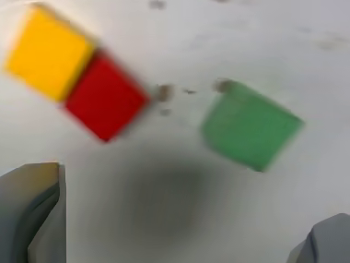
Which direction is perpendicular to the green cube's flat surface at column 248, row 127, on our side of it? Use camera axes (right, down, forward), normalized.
x=0.23, y=0.34, z=-0.91
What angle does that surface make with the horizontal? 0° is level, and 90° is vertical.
0°
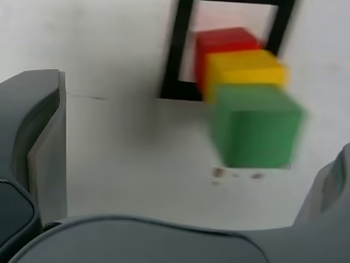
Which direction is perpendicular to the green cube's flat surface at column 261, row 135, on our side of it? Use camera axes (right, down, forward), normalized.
x=0.18, y=0.45, z=-0.87
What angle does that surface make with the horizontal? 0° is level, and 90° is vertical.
3°
